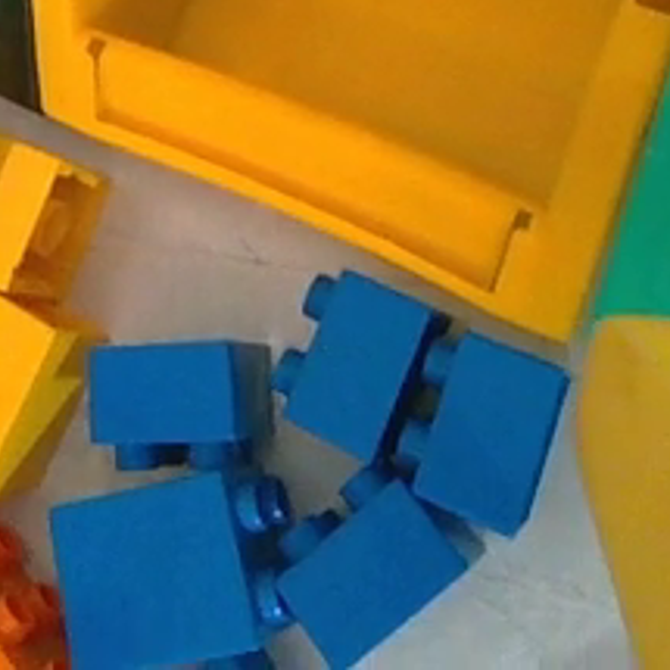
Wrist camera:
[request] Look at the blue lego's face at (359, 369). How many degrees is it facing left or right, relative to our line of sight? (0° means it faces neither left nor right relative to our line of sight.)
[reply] Left by 12 deg.
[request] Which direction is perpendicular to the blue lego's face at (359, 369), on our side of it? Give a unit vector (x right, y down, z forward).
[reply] [-0.22, -0.04, -0.97]
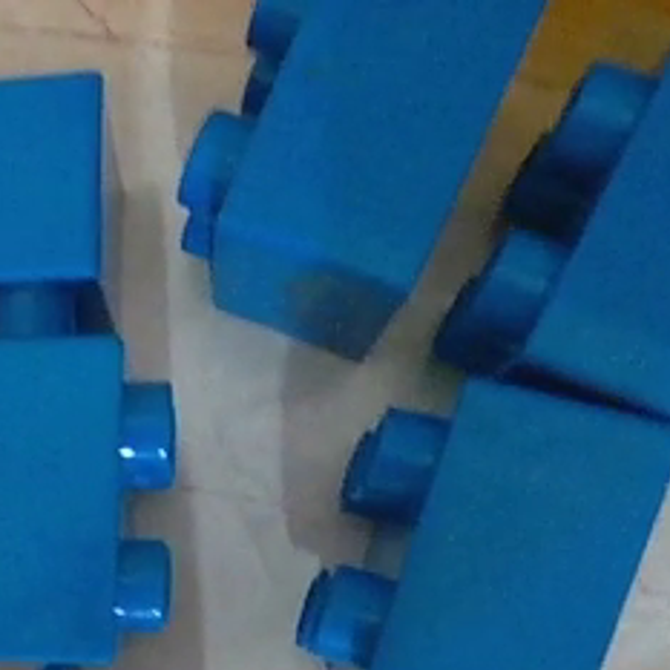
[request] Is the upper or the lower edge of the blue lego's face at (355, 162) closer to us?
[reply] Lower.
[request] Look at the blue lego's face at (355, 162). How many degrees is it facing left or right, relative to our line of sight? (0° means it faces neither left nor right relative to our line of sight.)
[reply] Right by 6 deg.
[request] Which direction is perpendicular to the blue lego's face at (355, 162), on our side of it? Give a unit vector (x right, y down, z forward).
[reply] [0.09, -0.22, -0.97]
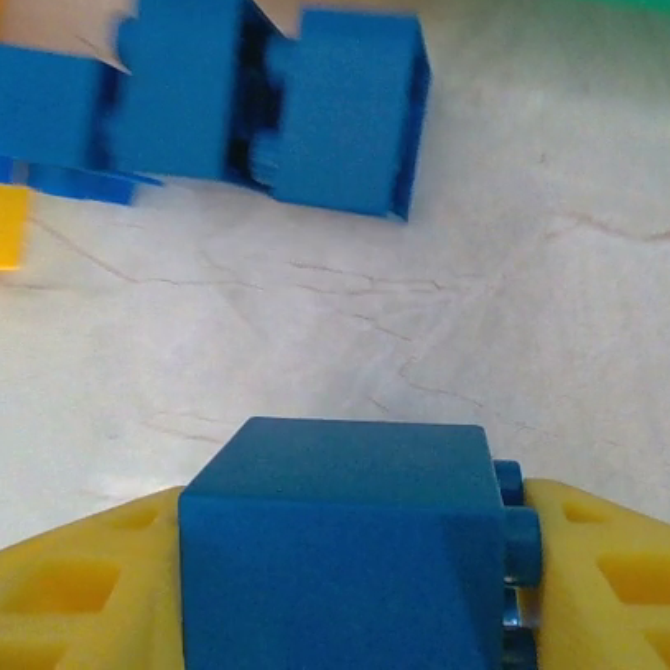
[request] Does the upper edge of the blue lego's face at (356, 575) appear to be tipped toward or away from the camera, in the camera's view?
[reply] Toward.
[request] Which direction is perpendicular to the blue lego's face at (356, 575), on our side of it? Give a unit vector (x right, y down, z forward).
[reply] [-0.11, 0.15, -0.98]
